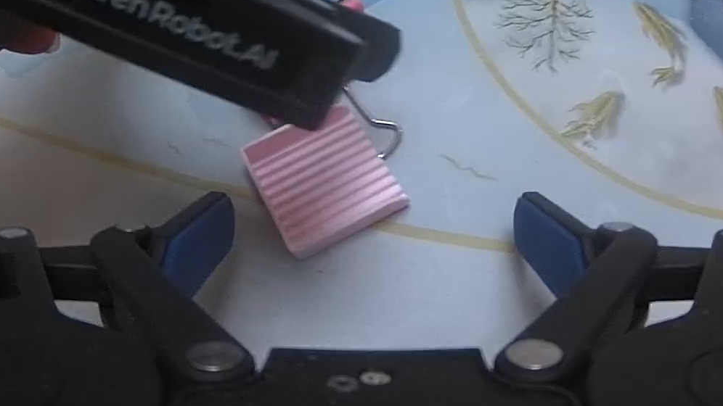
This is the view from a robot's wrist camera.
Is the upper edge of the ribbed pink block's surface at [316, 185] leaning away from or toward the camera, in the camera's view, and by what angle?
27 deg away
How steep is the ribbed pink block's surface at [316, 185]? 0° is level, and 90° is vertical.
5 deg
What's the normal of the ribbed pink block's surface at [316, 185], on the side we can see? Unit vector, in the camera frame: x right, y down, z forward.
[0.05, -0.42, -0.91]
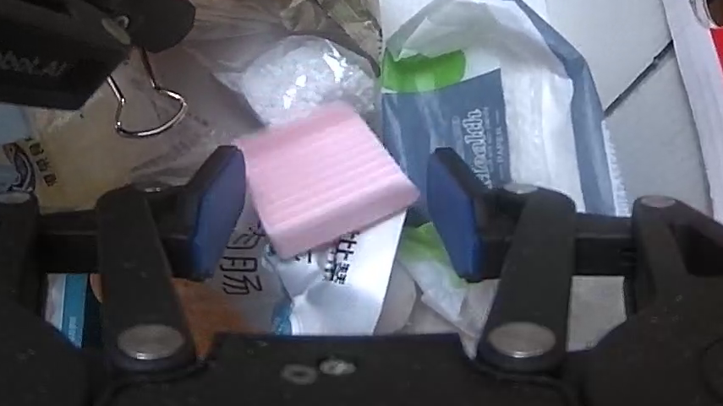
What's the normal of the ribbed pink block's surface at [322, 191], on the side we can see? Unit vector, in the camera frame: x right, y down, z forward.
[0.04, 0.18, -0.98]
